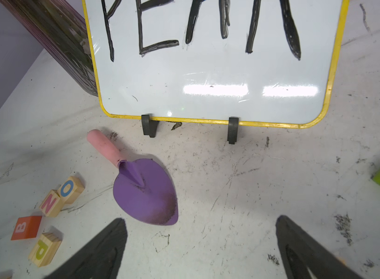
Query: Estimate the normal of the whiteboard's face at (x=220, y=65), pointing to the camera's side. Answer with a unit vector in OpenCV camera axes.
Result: [-0.38, 0.24, -0.89]
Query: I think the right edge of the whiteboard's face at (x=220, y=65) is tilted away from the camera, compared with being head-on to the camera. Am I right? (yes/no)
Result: no
